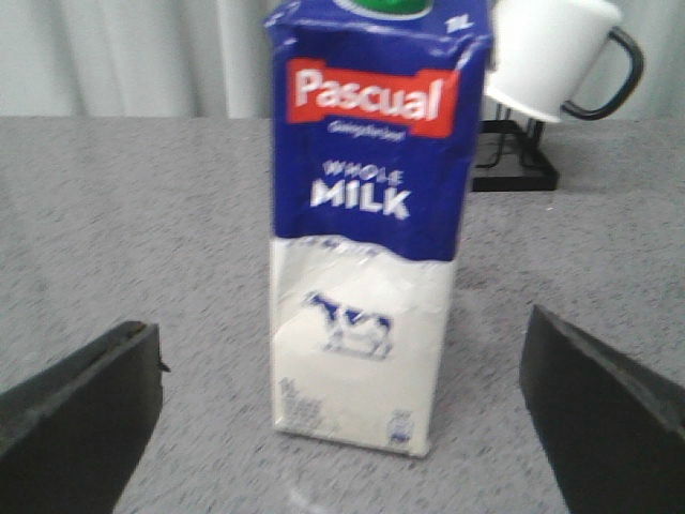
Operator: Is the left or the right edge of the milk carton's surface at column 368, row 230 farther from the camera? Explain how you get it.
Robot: Normal (right, down, forward): [-0.25, 0.50, -0.83]
Result: left
